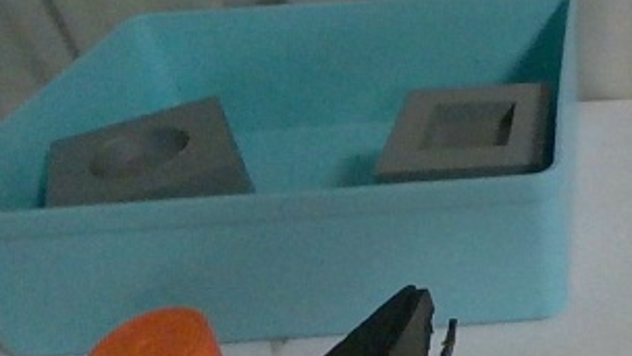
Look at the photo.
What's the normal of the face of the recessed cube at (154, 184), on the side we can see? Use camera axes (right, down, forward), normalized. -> x=-0.26, y=-0.80, z=-0.54
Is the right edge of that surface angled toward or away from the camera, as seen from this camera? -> toward
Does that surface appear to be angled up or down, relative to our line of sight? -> up
